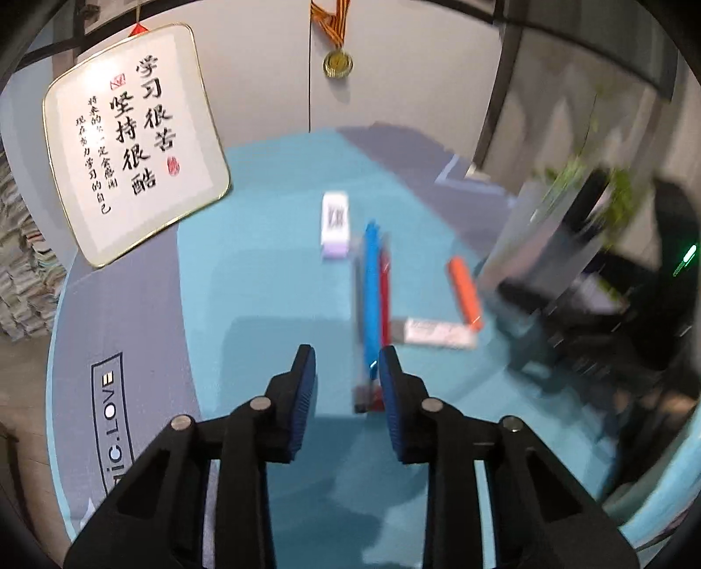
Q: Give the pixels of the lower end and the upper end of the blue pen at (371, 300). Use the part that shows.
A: (370, 380) and (372, 221)
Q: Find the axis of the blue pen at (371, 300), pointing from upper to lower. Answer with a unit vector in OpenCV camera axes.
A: [-0.06, 0.78, -0.62]
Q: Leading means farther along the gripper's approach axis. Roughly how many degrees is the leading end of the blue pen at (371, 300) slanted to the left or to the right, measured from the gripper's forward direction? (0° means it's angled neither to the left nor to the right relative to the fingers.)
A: 4° right
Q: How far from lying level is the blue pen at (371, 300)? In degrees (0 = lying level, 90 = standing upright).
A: 0°
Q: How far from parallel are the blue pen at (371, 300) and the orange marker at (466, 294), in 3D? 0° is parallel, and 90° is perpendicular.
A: 6°
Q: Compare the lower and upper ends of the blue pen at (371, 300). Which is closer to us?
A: Lower
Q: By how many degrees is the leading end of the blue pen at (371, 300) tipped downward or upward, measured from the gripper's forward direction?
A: 36° up
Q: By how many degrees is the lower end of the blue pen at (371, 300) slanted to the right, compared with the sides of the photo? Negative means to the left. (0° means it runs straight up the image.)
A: -1
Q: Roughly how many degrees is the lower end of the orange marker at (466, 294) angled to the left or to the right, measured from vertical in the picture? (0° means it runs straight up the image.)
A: 19° right
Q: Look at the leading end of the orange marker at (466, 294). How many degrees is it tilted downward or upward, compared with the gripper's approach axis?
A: 37° up
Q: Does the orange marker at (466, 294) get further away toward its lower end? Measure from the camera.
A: No
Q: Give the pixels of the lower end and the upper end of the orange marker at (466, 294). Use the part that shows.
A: (478, 331) and (453, 257)
